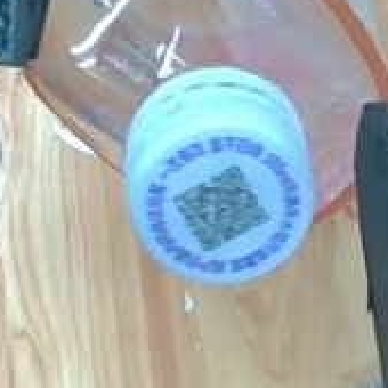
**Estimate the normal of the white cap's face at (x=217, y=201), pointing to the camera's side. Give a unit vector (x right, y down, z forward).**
(0.01, 0.55, -0.84)

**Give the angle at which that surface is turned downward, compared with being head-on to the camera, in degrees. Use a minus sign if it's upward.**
34

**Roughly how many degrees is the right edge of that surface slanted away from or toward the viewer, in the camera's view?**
Away from the viewer by 2°

